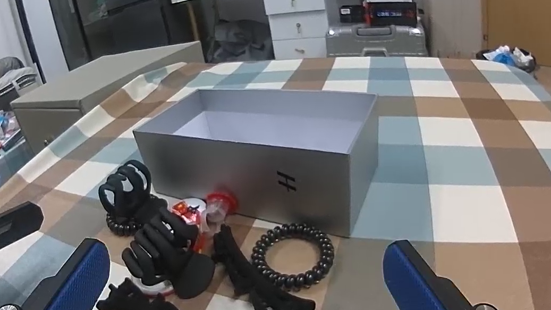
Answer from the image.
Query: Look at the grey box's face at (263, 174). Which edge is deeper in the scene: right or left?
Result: Left
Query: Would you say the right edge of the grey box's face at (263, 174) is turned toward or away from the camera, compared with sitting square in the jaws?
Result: Toward
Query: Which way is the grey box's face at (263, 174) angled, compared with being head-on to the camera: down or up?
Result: Down
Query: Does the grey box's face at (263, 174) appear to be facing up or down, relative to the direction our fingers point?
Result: Down
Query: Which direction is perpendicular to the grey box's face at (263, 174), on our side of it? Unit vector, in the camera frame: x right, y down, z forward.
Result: x=-0.38, y=0.49, z=-0.79
